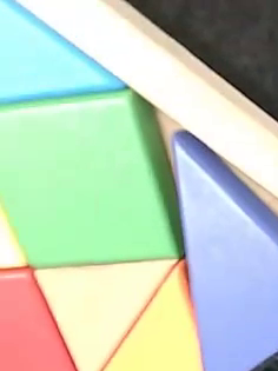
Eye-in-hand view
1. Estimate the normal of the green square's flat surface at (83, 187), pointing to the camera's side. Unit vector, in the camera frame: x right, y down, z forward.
x=-0.38, y=0.31, z=-0.87
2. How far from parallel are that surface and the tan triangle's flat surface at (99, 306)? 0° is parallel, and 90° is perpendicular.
1 deg
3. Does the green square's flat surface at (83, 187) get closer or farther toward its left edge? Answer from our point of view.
Farther
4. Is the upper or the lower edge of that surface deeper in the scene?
Lower
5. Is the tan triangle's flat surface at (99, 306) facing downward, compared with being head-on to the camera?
Yes
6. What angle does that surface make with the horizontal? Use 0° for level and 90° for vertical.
2 deg
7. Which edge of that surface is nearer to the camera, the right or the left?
Right
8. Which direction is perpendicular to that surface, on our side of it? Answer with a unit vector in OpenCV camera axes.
x=-0.37, y=0.33, z=-0.87
